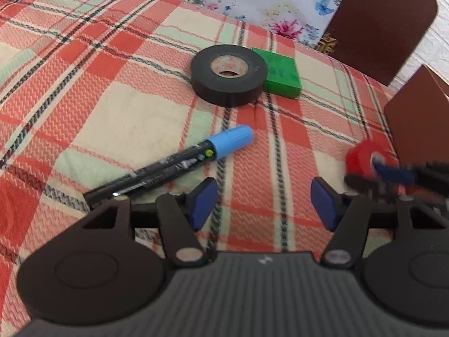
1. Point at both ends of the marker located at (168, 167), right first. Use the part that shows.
(252, 130) and (86, 204)
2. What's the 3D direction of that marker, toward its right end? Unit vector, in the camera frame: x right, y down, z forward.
x=0.75, y=-0.40, z=0.53
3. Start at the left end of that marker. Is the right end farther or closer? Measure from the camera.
Farther
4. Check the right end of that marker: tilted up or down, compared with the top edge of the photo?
Up
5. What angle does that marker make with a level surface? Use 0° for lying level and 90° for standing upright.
1°
